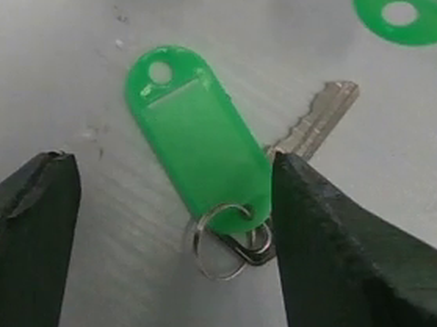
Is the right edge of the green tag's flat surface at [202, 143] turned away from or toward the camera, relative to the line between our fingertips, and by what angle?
3° away.

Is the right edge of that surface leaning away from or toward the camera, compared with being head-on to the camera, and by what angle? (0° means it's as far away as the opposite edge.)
5° away.

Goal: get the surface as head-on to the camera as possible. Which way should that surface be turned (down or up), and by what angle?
Turn it 9° down.

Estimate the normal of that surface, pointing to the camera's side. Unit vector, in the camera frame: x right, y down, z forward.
[0.11, -0.13, -0.99]

